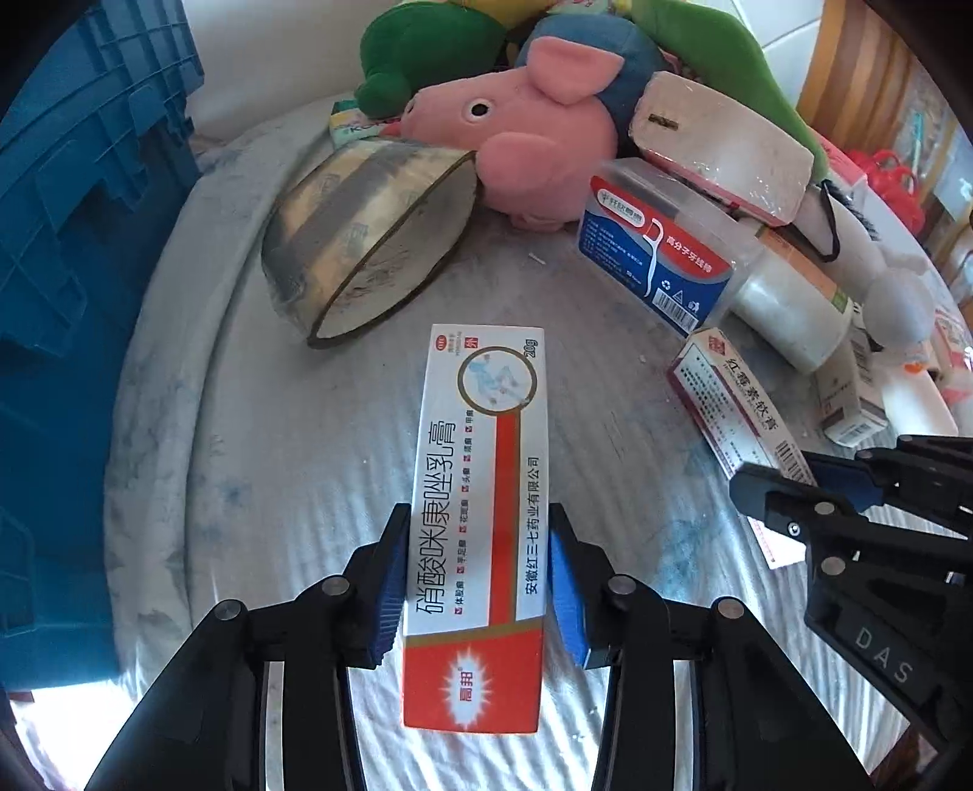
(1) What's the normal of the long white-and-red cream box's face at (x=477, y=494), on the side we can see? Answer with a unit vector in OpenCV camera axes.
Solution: [0.00, -0.44, -0.90]
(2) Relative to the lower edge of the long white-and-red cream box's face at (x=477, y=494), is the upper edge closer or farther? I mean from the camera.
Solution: farther
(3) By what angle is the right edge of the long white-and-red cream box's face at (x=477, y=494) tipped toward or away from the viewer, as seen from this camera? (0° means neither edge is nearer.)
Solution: 1 deg toward the viewer
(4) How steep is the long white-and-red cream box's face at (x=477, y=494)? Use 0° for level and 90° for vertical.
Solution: 2 deg
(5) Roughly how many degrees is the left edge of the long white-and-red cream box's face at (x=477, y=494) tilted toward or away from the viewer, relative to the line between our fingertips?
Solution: 2 deg away from the viewer
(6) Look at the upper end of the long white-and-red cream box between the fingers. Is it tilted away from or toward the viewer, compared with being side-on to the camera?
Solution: away from the viewer
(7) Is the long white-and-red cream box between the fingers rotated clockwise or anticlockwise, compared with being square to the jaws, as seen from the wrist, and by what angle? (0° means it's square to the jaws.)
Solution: 4 deg clockwise
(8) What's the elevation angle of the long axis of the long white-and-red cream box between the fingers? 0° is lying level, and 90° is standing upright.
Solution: 0 deg
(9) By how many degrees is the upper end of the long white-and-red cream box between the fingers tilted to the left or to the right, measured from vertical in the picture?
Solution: 3 deg to the right
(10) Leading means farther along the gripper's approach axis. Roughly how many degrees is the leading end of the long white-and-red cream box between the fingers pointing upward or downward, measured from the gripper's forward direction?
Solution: 51 deg upward
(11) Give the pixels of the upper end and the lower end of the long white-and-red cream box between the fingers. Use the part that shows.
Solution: (x=486, y=324) and (x=463, y=733)
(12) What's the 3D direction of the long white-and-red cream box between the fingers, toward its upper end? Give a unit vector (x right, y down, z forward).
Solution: [0.04, -0.89, 0.46]
